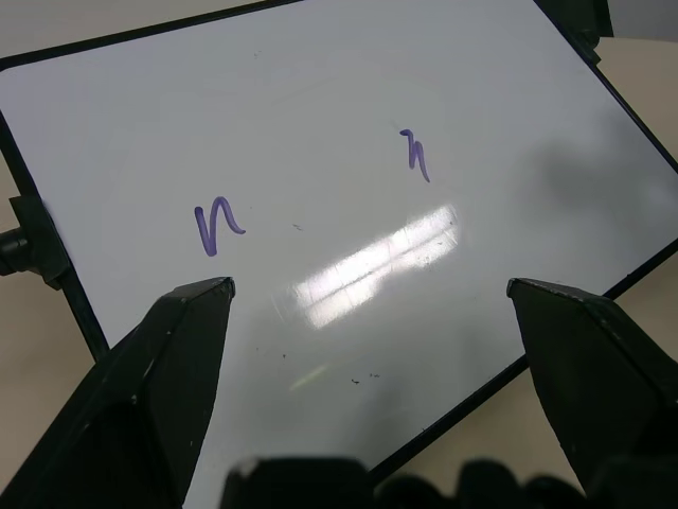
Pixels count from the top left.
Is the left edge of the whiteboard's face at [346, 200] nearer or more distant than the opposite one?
nearer
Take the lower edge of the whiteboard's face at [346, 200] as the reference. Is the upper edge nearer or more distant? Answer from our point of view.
more distant
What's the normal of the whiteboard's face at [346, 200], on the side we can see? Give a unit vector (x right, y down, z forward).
x=0.21, y=-0.36, z=-0.91
